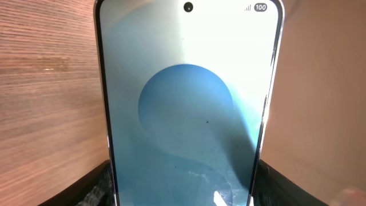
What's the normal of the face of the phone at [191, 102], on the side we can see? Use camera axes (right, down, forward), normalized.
x=-0.01, y=0.29, z=-0.96
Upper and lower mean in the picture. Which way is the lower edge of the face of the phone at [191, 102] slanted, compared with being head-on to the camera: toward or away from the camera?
Away from the camera.
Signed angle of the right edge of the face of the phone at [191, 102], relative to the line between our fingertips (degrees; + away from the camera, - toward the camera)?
-1
